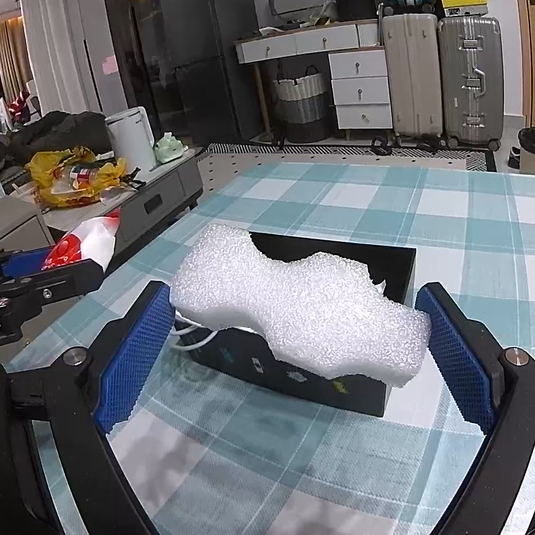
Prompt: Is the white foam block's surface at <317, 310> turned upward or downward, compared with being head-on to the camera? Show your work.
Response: Normal (right, down, forward): [-0.15, -0.41, -0.90]
Result: upward

